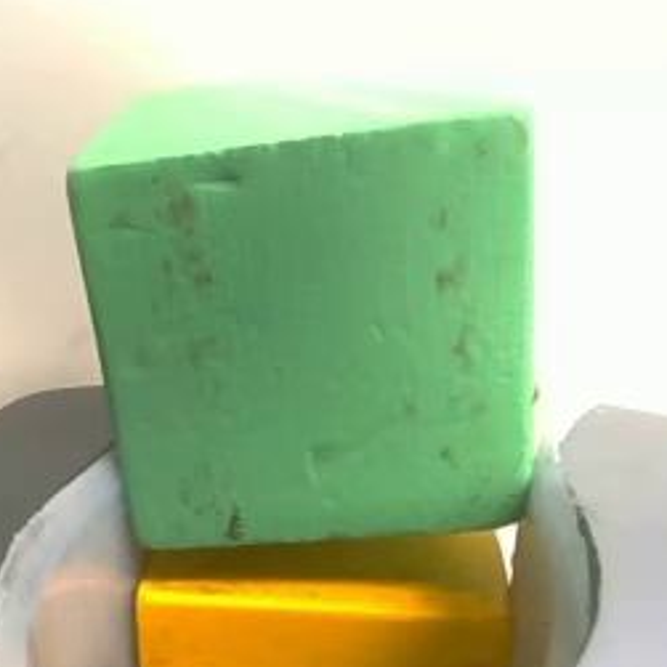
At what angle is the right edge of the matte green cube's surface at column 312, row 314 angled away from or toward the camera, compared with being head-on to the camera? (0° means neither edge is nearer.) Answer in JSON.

{"direction": "toward", "degrees": 1}

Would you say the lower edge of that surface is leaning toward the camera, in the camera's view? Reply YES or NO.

NO

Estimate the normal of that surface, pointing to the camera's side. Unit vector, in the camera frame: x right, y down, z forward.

(0.00, 0.30, -0.96)

